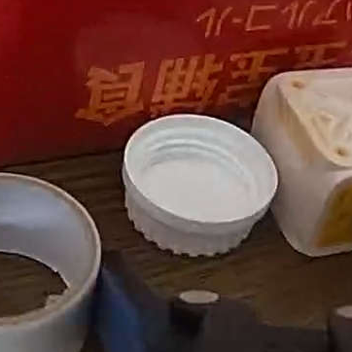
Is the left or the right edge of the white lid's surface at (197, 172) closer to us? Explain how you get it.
Normal (right, down, forward): (0.14, -0.58, -0.80)
Result: Left
